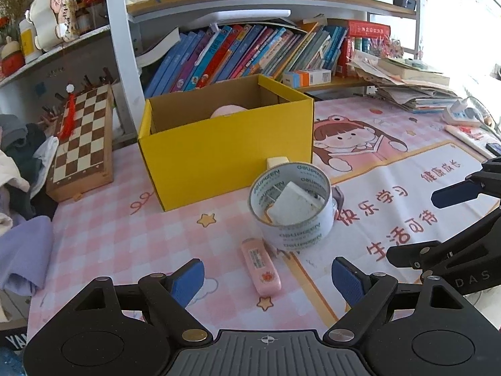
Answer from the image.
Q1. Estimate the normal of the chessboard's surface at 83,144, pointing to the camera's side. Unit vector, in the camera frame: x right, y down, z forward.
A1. [0.05, -0.48, -0.88]

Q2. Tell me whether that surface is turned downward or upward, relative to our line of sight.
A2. Up

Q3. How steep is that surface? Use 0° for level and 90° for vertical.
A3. 25°

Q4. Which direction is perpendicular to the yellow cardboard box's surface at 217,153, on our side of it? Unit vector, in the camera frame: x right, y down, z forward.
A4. [0.32, 0.56, -0.76]

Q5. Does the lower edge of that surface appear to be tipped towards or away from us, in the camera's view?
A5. Away

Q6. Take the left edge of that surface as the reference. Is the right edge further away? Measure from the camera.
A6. Yes

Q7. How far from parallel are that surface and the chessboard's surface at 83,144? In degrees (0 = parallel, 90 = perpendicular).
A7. 65°

